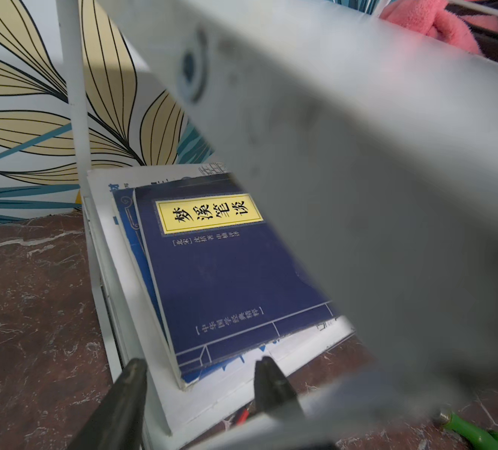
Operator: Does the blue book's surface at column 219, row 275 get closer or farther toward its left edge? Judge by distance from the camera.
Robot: Closer
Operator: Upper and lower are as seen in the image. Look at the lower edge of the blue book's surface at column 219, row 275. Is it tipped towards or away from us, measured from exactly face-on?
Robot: Towards
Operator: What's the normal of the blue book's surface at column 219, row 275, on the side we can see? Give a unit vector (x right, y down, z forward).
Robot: [0.40, -0.64, -0.66]
